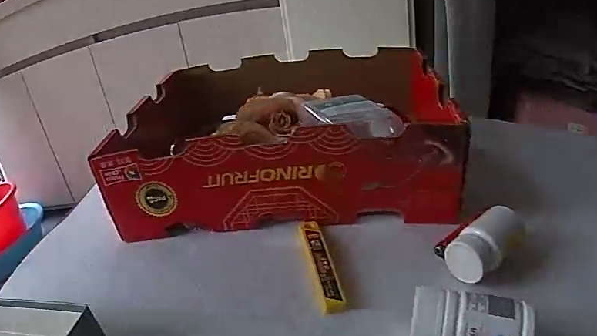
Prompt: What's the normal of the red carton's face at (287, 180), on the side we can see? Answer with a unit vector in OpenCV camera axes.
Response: [-0.06, 0.48, -0.88]

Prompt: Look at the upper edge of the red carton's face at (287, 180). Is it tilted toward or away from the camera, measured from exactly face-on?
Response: toward

